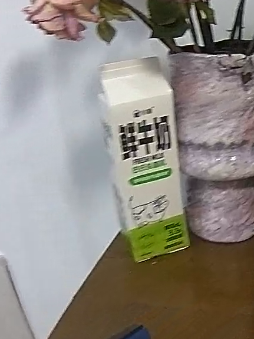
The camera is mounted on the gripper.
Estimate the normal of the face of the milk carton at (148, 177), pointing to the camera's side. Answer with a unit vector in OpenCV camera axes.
(0.23, 0.32, -0.92)

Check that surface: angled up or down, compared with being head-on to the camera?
Down

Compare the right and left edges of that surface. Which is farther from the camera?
The right edge

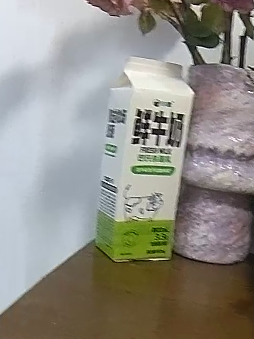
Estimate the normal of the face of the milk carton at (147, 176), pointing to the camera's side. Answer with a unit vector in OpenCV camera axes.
(0.35, 0.14, -0.93)

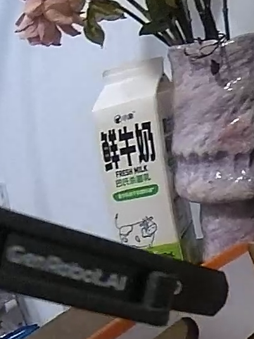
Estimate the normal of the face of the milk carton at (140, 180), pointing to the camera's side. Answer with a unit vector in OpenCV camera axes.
(-0.35, 0.21, -0.91)

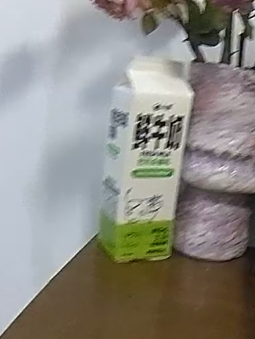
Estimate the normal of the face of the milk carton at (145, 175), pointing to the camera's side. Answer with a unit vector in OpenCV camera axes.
(0.34, 0.23, -0.91)

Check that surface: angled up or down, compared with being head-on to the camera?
Down

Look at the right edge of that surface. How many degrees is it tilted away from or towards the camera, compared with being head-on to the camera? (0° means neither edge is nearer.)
22 degrees away from the camera

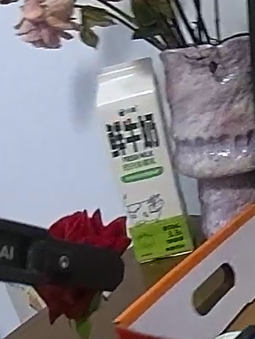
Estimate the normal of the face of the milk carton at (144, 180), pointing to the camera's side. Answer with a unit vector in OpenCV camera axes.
(-0.16, 0.25, -0.96)

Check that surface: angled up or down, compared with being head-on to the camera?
Down

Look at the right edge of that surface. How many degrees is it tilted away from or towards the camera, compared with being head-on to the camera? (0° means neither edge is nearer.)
7 degrees towards the camera

